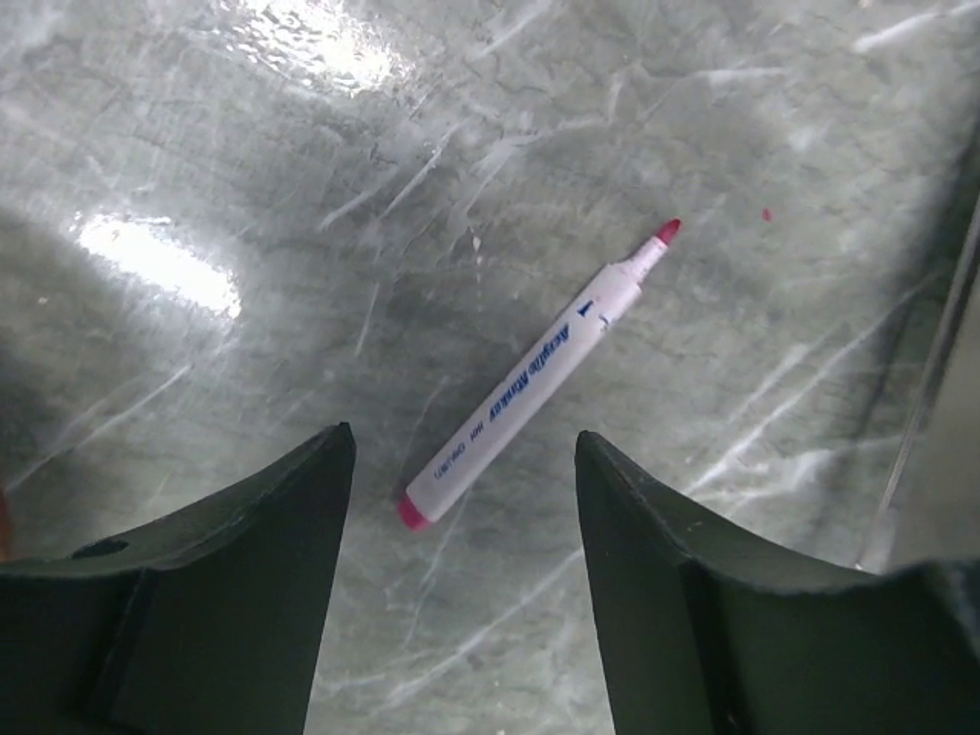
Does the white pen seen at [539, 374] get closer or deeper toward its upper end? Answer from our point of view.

Closer.

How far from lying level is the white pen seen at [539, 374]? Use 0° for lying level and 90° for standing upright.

3 degrees.

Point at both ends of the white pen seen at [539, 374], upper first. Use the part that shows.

[677, 219] and [405, 523]

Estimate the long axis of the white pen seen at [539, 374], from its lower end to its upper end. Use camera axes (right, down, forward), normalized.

(0.65, -0.74, -0.17)

